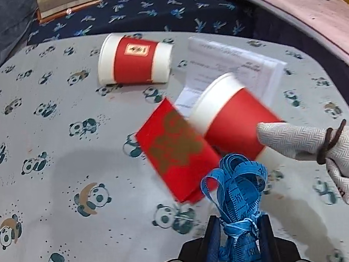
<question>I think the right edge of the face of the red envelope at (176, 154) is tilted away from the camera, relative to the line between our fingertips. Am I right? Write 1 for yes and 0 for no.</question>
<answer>0</answer>
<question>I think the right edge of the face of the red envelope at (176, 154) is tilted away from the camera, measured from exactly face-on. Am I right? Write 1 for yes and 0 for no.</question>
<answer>0</answer>
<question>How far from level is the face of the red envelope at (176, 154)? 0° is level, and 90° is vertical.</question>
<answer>50 degrees.</answer>
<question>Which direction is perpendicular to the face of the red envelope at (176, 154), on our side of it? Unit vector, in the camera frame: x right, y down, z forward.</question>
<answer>x=-0.66, y=-0.14, z=-0.74</answer>
